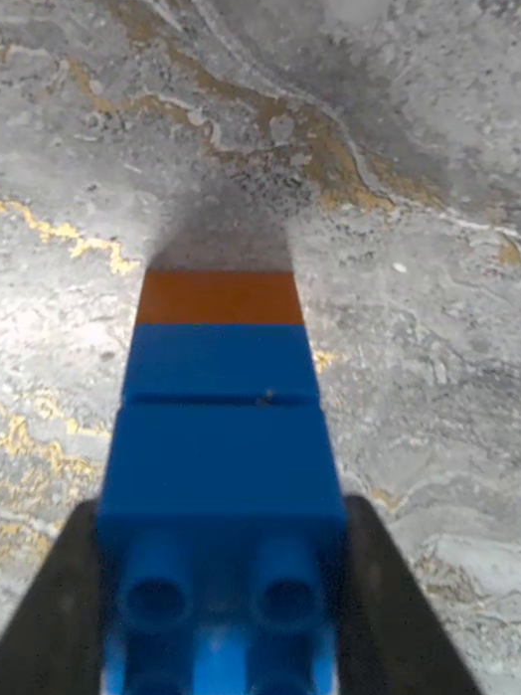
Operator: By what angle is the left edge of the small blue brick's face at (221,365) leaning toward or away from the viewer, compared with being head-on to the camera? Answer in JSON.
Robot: {"direction": "toward", "degrees": 1}
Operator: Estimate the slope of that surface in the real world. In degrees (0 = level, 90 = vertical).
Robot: 89°
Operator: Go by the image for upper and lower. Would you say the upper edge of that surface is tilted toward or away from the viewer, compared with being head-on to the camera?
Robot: away
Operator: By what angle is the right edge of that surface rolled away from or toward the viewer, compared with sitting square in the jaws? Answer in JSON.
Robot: {"direction": "away", "degrees": 1}
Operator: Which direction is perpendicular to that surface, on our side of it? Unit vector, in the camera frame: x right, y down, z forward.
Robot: (0.04, -0.84, -0.54)
